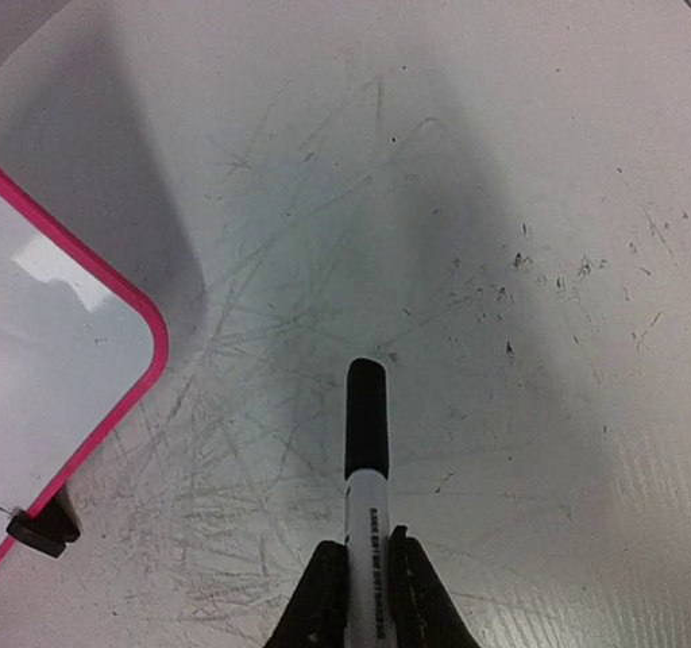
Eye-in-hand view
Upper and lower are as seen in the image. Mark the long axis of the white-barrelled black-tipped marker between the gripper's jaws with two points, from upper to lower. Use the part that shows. (367,359) and (369,647)
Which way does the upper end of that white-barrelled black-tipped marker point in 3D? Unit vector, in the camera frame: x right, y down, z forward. (0.04, -0.49, 0.87)
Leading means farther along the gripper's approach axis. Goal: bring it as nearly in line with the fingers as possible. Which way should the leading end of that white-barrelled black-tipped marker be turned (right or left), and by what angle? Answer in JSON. {"turn": "none", "degrees": 0}
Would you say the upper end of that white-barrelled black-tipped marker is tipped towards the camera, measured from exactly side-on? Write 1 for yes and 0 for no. 0
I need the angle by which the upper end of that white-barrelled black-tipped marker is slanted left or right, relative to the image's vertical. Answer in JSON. {"direction": "none", "degrees": 0}
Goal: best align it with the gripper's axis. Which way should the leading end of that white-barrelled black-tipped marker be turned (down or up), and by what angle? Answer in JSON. {"turn": "down", "degrees": 3}
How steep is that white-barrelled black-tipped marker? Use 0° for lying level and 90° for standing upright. 49°
